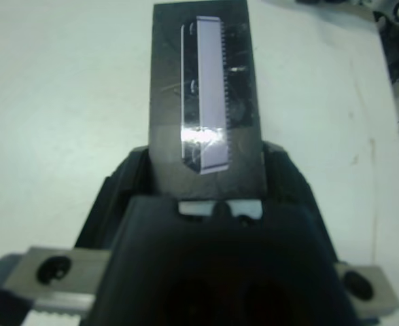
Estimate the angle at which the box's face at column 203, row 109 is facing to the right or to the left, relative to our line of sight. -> 4° left
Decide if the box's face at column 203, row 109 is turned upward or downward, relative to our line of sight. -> Up
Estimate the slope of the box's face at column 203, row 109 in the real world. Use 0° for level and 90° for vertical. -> 15°
